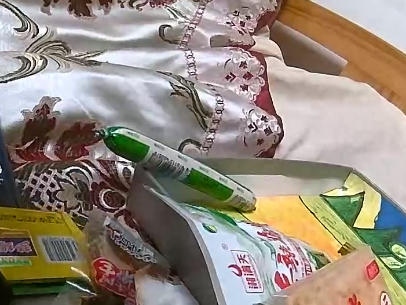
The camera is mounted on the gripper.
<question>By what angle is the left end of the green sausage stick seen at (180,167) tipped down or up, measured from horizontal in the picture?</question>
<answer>up by 26 degrees</answer>
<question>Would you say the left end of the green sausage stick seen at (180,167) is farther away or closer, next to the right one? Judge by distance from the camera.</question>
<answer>closer</answer>
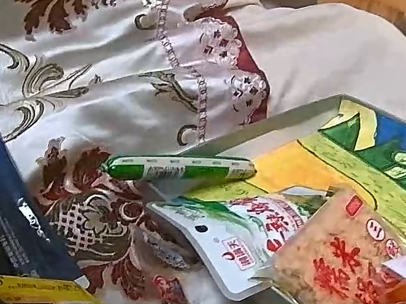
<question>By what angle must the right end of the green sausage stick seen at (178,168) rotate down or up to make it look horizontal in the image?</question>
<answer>turn it up by 1 degree</answer>
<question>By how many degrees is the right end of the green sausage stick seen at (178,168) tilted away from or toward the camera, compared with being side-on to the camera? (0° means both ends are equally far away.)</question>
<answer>away from the camera by 39 degrees</answer>
